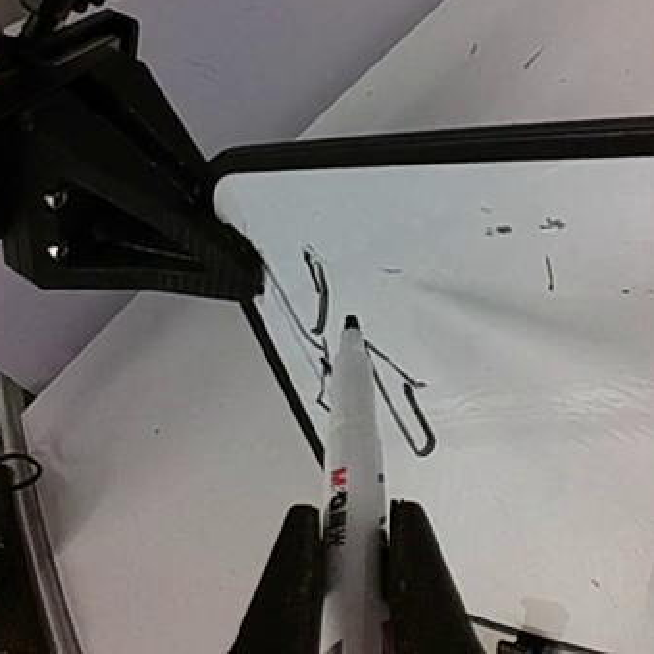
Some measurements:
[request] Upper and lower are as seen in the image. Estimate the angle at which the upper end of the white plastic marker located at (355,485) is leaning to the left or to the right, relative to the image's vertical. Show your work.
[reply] Ends: upper (353,318); lower (356,653)
Result: 0°
